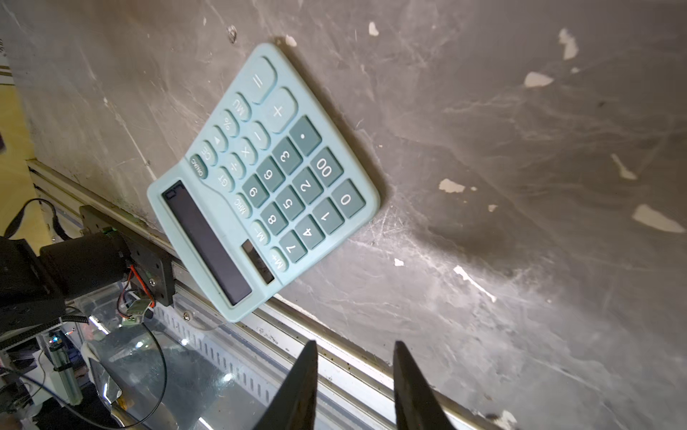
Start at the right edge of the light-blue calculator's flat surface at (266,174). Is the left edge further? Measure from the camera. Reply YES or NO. YES
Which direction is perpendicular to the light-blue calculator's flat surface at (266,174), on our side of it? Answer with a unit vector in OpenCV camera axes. (-0.37, 0.16, -0.92)
